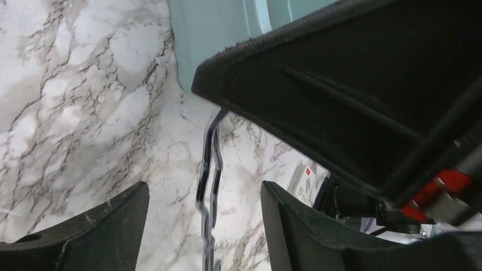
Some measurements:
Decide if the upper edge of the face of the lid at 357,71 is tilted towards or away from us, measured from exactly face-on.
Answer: Towards
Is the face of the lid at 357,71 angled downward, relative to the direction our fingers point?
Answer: Nope
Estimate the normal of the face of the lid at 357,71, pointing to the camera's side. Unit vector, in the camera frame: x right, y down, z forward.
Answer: [-0.29, 0.40, -0.87]
